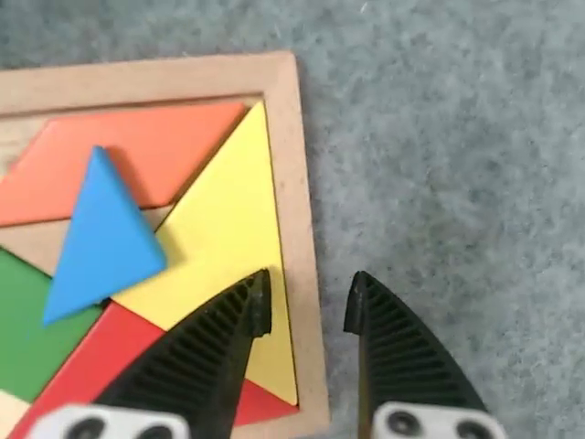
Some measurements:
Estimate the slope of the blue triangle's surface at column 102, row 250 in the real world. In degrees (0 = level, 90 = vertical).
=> 7 degrees
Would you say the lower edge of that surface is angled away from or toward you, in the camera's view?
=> away from me
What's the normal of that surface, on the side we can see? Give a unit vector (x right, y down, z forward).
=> [0.07, 0.19, -0.98]
